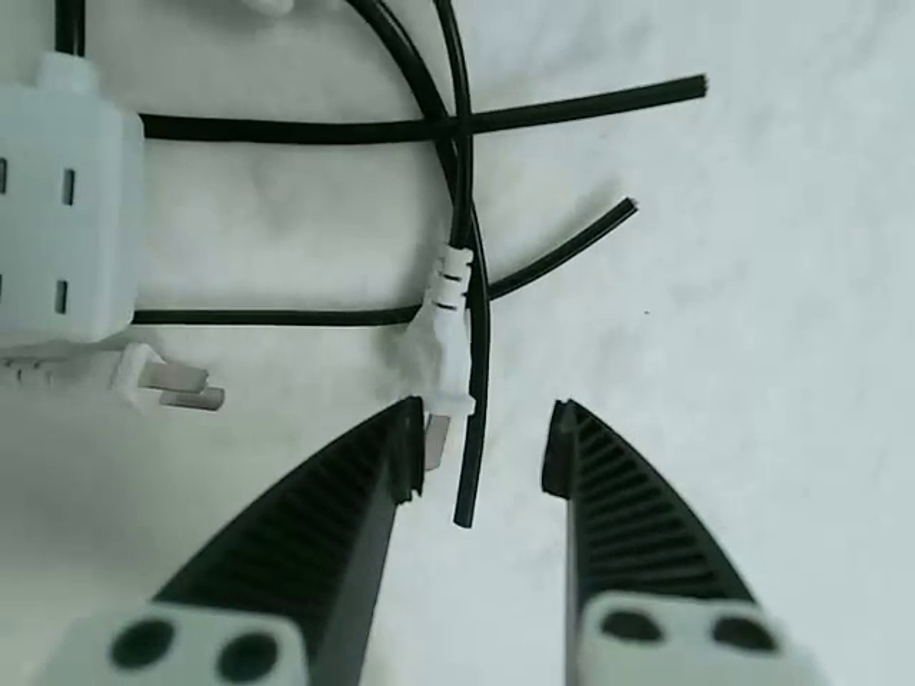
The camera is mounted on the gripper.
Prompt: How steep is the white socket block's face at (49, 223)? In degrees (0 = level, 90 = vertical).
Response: 13°

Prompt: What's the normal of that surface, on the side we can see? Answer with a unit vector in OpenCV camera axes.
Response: [0.09, 0.17, -0.98]

